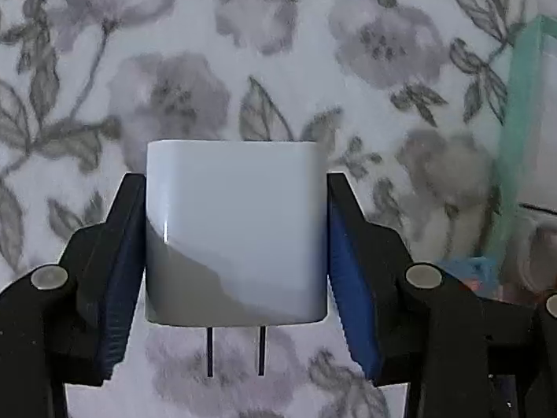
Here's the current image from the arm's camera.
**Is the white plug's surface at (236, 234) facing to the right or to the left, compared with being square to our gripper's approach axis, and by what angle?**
0°.

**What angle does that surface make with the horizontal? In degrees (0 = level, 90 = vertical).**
5°.

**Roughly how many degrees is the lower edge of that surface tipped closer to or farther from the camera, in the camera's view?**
0°.

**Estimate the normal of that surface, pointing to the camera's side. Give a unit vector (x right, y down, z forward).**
[0.12, -0.05, -0.99]

